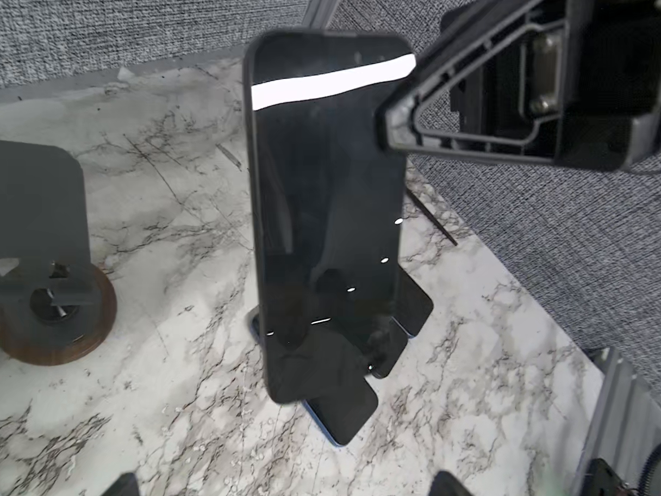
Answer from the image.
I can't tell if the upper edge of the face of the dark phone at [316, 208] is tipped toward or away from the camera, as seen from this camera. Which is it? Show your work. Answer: Normal (right, down, forward): (0.44, 0.33, -0.84)
Result: Toward the camera
